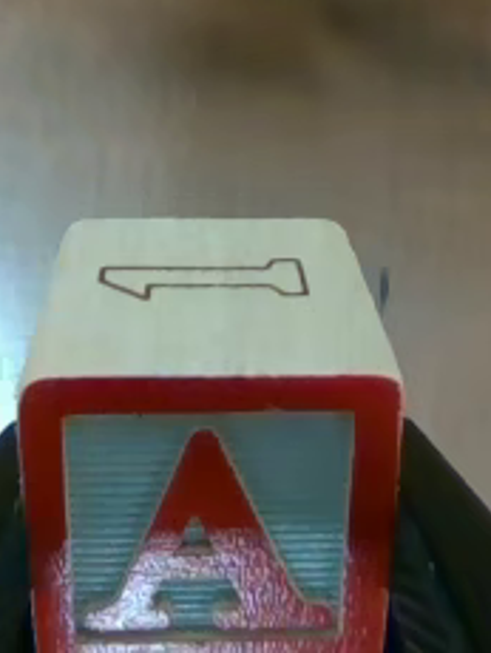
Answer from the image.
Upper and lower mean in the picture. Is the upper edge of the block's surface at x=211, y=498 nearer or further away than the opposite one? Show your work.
Normal (right, down, forward): [0.07, 0.37, -0.93]
Result: Nearer
